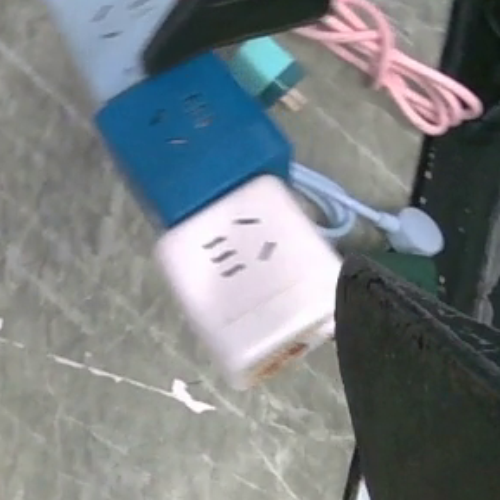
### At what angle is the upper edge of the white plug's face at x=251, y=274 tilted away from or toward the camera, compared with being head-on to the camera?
16 degrees away from the camera.

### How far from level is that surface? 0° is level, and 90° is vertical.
24 degrees.

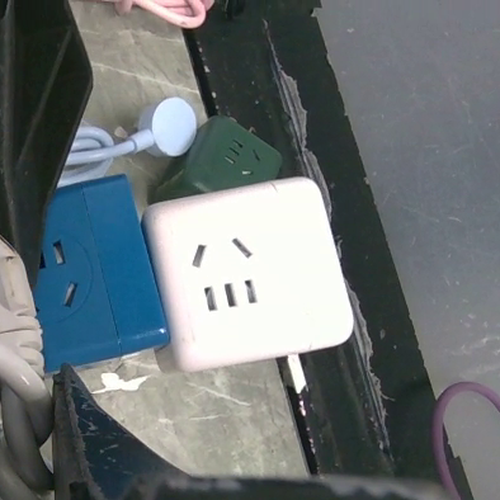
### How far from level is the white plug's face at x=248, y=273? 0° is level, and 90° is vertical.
18 degrees.

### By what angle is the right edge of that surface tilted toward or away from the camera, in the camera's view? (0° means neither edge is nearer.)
16 degrees away from the camera.

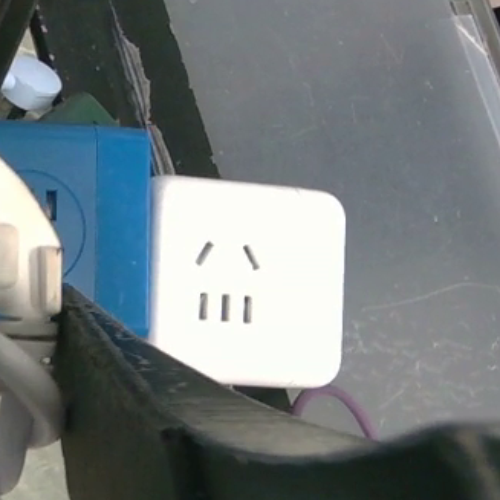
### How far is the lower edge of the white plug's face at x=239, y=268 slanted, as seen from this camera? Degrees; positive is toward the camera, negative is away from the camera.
1

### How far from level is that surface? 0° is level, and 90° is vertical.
19 degrees.

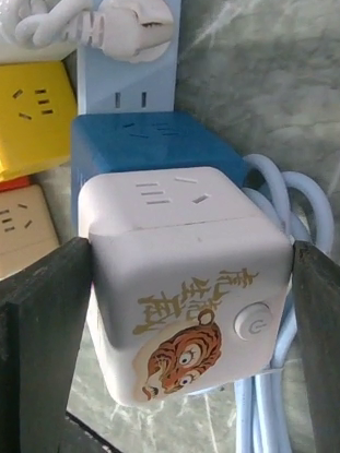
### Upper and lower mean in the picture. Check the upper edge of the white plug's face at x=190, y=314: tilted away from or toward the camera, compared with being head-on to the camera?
Toward the camera.

